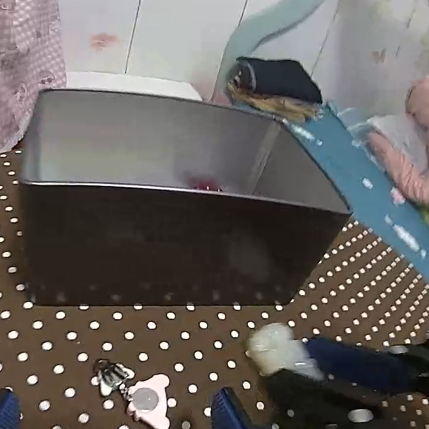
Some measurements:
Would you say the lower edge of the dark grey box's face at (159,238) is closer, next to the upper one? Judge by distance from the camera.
no
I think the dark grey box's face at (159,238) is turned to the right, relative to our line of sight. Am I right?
yes
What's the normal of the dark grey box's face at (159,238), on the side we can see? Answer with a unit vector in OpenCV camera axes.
x=0.26, y=0.65, z=-0.71
